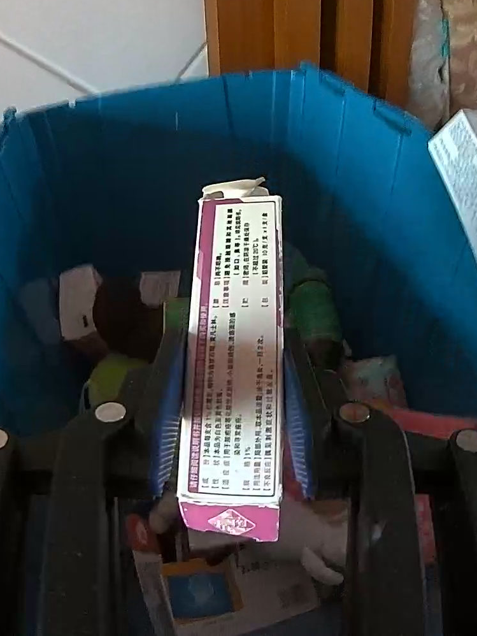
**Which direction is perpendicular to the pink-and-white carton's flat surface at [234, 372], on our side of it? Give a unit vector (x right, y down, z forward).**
(-0.12, -0.37, -0.92)

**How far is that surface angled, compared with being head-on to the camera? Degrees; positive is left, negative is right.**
8

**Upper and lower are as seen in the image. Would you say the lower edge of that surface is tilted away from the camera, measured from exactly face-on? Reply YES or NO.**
NO

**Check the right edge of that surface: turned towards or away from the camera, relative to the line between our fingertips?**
Towards the camera

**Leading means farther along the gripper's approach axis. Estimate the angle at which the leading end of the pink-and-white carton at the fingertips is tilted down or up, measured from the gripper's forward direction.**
Up by 40°

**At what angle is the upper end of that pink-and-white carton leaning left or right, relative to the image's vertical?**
Right by 1°

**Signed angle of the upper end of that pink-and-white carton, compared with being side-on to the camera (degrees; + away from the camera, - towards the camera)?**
20

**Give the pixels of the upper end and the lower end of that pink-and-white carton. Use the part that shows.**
[239, 178] and [230, 540]

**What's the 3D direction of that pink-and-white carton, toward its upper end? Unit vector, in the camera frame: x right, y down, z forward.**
(0.02, -0.93, 0.37)

